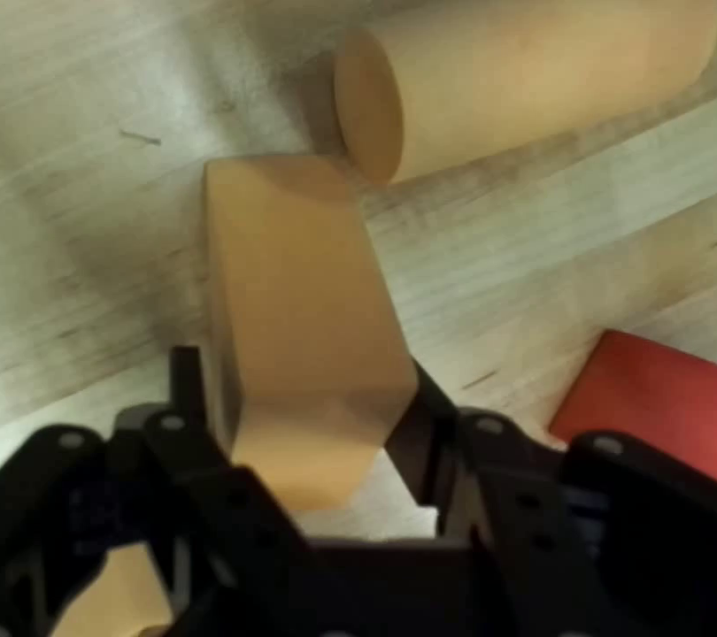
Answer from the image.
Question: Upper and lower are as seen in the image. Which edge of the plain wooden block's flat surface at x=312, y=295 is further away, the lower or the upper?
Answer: upper

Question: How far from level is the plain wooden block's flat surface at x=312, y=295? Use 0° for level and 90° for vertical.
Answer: 46°

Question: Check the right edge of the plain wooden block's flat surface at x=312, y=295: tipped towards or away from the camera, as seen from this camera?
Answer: away

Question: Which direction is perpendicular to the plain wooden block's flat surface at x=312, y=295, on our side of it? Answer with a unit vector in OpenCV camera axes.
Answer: [0.27, -0.59, -0.76]

